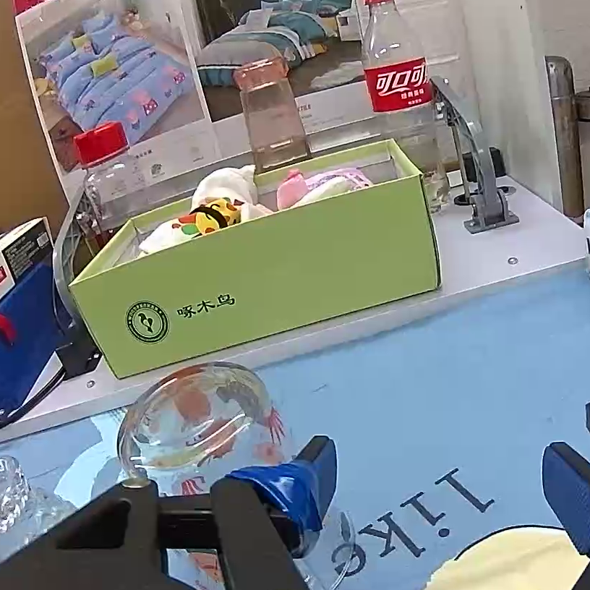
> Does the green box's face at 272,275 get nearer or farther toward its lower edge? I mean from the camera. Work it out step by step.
Normal (right, down, forward): [-0.03, 0.43, -0.90]
Result: Farther
